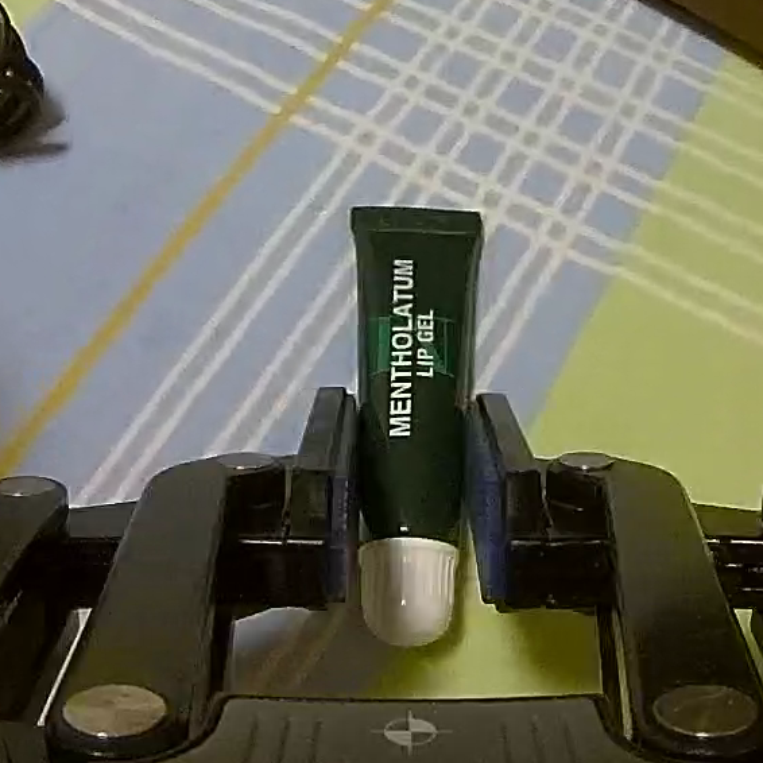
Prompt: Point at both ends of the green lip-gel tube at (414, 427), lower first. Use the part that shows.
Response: (406, 646) and (422, 208)

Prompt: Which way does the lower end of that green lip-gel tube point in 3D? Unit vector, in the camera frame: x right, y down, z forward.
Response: (-0.04, 0.99, -0.16)

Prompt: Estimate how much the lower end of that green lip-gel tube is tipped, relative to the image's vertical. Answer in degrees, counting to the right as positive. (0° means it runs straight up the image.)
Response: -2

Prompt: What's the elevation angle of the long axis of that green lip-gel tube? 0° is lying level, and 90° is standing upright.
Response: 13°.

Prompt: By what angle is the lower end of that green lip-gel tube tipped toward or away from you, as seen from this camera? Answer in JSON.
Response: {"direction": "toward", "degrees": 7}

